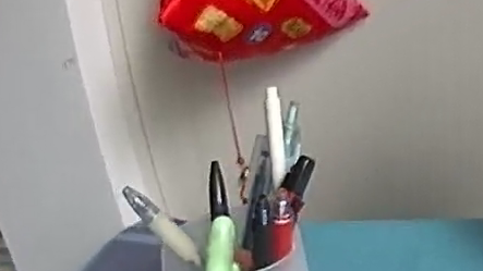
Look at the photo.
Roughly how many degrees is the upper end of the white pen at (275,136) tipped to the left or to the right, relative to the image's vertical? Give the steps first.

Ends: upper (271,85); lower (281,187)
Result: 5° left

